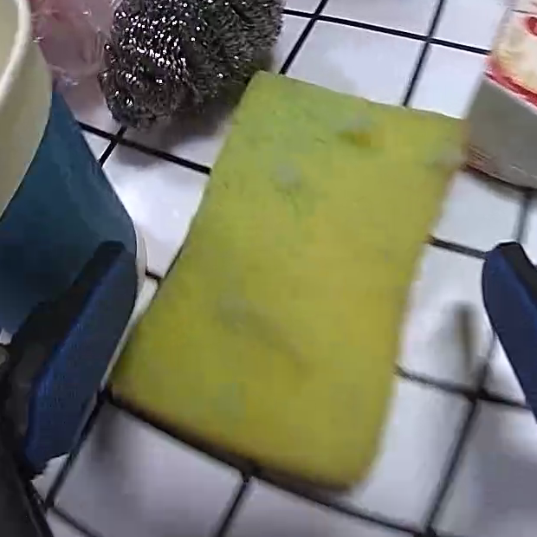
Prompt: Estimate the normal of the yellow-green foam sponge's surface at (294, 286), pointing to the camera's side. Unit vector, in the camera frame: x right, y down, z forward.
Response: x=-0.15, y=-0.33, z=-0.93

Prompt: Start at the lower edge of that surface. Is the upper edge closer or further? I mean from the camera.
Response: further

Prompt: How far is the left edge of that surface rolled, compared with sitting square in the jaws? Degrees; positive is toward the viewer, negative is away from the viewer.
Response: -5

